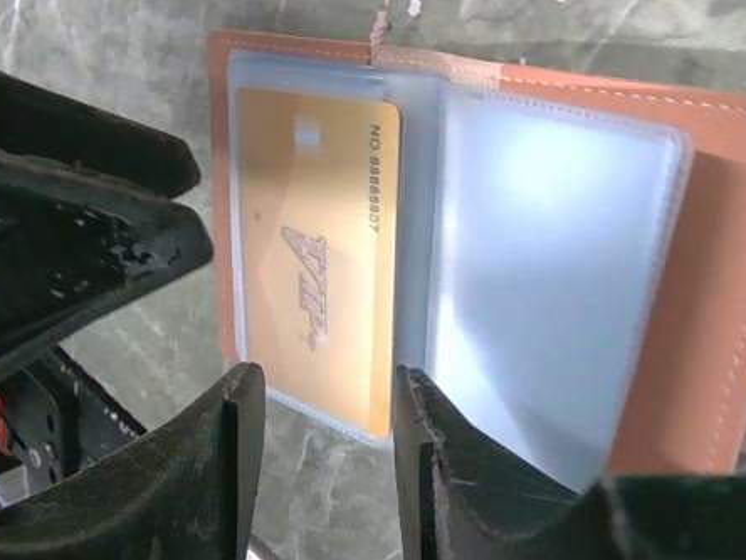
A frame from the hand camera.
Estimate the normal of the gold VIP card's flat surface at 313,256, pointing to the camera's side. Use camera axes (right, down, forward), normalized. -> x=-0.64, y=0.26, z=-0.72
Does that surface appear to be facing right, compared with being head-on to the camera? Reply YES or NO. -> NO
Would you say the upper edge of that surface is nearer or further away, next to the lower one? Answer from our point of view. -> nearer
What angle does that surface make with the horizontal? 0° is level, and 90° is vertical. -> 1 degree
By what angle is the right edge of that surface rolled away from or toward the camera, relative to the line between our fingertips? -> 41 degrees toward the camera
